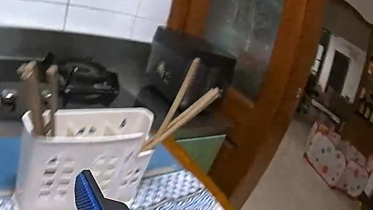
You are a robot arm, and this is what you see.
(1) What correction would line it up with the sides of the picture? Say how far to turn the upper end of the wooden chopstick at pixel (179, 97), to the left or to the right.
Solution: turn it left by 27 degrees
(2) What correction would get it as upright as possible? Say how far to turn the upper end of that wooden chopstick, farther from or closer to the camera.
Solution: turn it closer to the camera by 9 degrees
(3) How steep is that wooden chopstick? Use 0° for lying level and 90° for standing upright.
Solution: 77 degrees
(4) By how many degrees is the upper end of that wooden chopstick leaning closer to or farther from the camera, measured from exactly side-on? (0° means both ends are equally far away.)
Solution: closer by 7 degrees
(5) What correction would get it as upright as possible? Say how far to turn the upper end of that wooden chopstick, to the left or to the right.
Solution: turn it left by 9 degrees
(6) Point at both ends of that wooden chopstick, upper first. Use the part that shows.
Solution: (198, 57) and (158, 135)
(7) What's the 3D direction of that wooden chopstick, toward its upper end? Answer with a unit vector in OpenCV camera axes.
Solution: (0.49, -0.86, -0.13)
